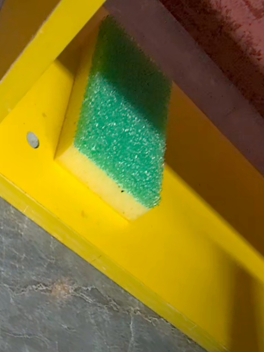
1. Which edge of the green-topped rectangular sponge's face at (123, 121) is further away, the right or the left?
The right edge
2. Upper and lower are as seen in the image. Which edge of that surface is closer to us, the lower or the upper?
The lower edge
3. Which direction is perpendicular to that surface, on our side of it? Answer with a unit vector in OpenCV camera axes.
(0.76, -0.44, -0.47)
